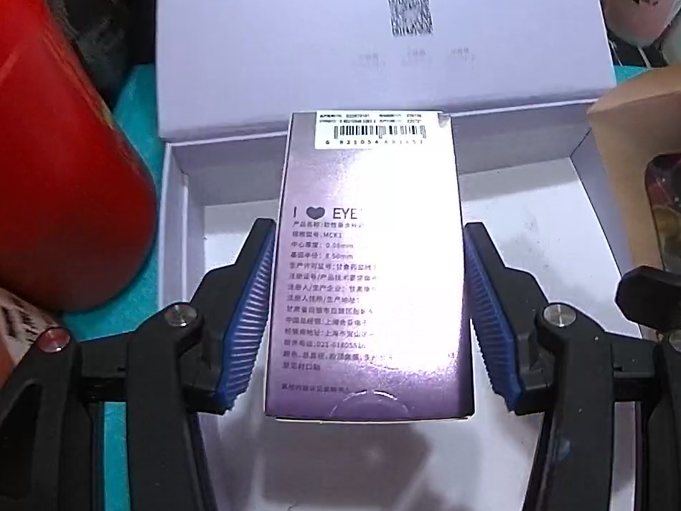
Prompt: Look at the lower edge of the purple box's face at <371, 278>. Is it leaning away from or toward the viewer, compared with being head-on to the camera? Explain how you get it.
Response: Normal (right, down, forward): [-0.03, -0.31, -0.95]
Result: Toward

